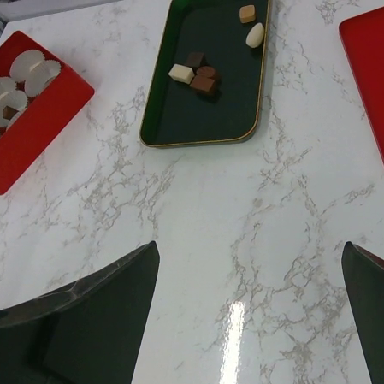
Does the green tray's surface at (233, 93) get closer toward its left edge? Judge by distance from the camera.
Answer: no
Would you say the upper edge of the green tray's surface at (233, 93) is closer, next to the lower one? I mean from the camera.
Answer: no
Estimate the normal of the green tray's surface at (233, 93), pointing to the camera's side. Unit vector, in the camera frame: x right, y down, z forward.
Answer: x=-0.43, y=-0.38, z=-0.82
